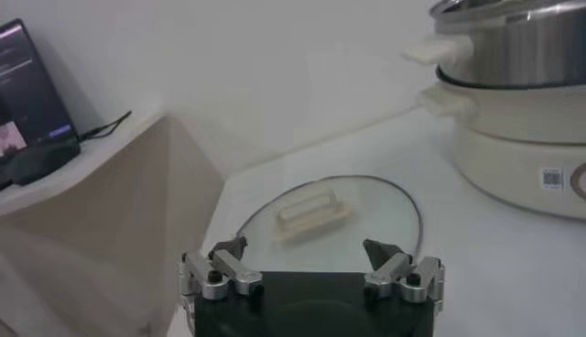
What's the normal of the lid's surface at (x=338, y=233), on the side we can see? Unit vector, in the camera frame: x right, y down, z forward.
(-0.33, -0.82, -0.46)

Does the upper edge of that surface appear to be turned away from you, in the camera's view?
Yes

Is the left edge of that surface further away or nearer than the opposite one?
Further away

